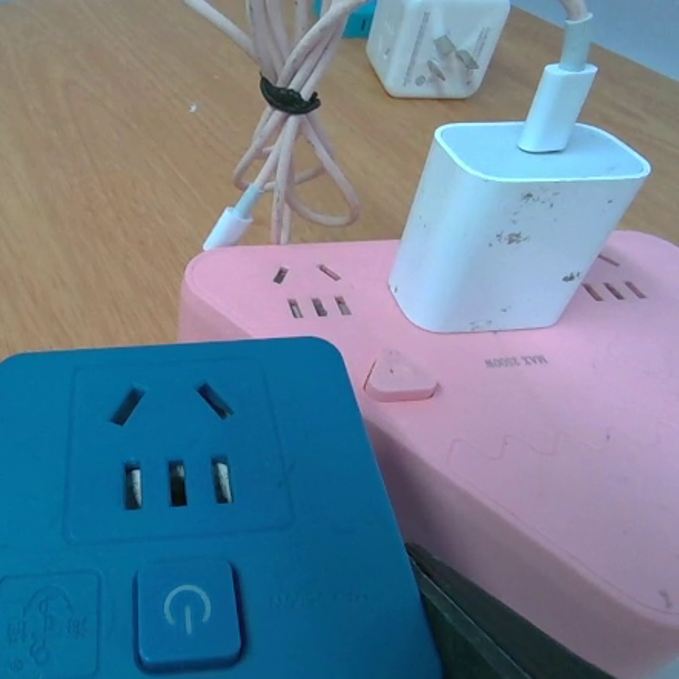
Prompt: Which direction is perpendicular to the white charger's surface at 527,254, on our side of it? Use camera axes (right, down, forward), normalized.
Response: (0.28, 0.69, -0.67)

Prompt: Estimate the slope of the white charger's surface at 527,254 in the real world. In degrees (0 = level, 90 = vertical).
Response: 86 deg

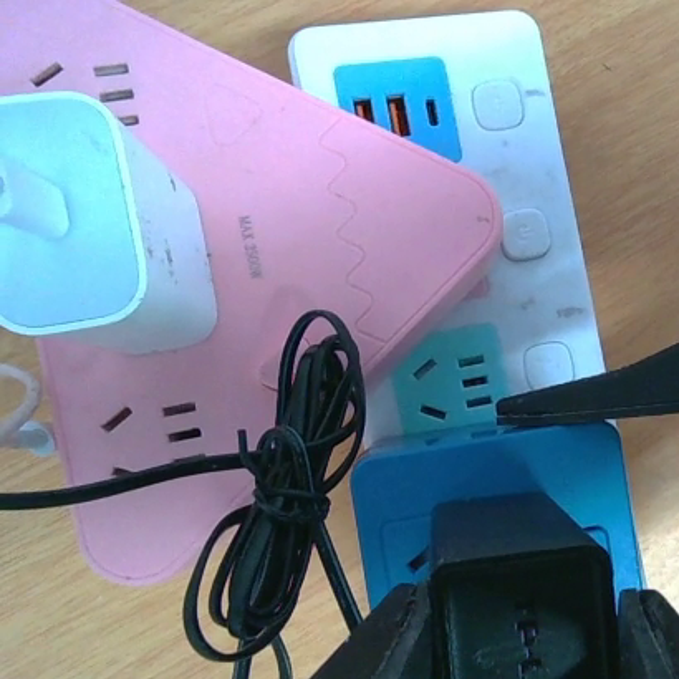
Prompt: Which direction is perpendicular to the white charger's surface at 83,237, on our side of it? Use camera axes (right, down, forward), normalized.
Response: (-0.07, -0.09, -0.99)

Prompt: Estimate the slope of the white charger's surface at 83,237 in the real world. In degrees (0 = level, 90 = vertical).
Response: 1 deg

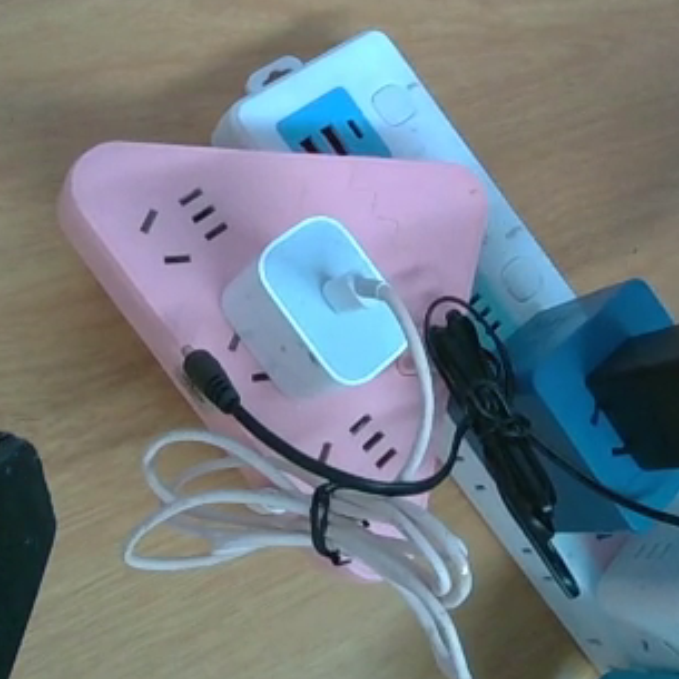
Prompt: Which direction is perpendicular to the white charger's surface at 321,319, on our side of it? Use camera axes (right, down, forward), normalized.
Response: (0.32, -0.13, -0.94)

